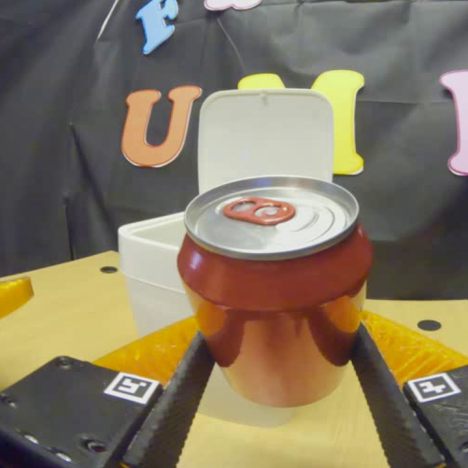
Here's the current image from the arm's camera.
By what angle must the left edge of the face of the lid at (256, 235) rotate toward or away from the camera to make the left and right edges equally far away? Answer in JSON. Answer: {"turn": "toward", "degrees": 8}
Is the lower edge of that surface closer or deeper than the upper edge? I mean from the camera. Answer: Closer
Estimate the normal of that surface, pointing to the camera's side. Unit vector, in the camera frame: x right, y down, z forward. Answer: x=-0.12, y=-0.79, z=-0.60
